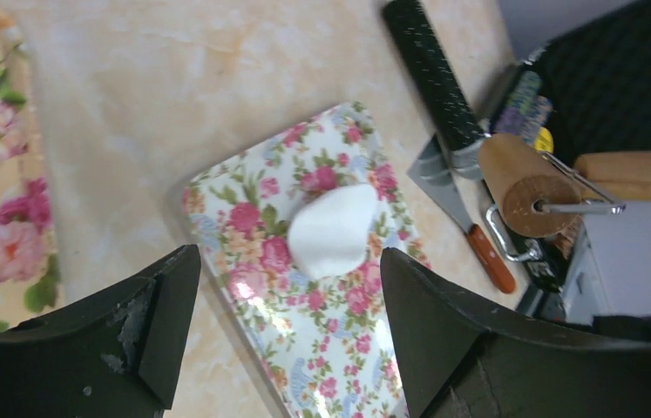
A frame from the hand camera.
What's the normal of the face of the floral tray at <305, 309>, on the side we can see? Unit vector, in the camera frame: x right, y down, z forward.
[0.66, -0.10, -0.74]
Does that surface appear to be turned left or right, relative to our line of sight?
right
